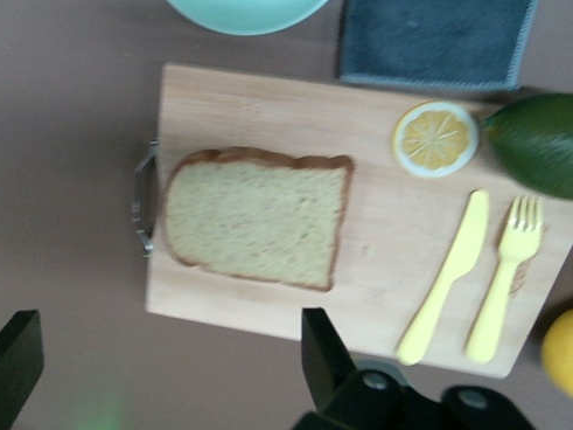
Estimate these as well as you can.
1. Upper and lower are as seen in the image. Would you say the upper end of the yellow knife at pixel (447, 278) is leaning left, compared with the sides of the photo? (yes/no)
No
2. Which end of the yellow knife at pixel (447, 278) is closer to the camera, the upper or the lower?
Upper
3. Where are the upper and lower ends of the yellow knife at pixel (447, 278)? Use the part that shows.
(491, 193) and (402, 363)
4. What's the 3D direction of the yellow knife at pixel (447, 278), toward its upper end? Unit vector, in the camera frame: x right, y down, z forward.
[0.29, -0.84, -0.45]
